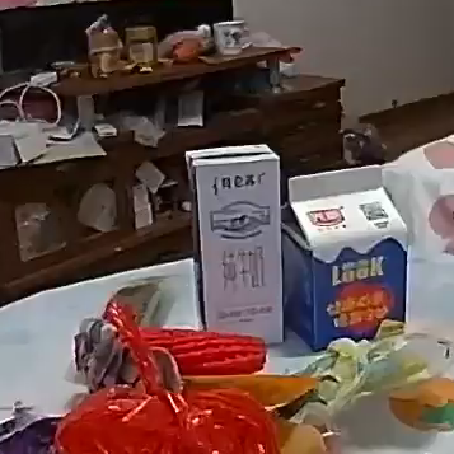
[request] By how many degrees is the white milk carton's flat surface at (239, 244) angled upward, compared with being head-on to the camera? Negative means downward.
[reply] -18
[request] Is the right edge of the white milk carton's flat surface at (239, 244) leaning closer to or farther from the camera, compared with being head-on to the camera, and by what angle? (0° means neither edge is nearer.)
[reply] 13° farther from the camera.
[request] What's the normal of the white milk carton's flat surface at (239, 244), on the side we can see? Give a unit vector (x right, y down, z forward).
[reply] [0.20, 0.29, -0.94]
